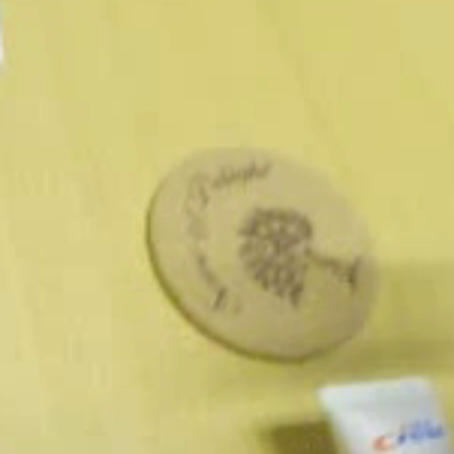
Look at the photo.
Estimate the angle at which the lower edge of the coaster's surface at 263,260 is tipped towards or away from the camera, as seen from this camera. 29 deg towards the camera
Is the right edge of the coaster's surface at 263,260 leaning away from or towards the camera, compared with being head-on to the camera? away from the camera
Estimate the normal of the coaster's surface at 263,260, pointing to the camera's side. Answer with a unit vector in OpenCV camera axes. x=0.42, y=-0.47, z=-0.78
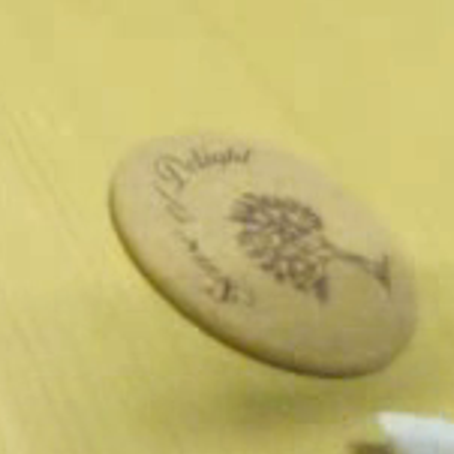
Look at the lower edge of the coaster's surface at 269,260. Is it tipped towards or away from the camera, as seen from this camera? towards the camera
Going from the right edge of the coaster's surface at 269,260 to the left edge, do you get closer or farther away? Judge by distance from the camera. closer
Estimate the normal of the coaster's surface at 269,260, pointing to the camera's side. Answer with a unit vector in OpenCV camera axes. x=0.40, y=-0.70, z=-0.59
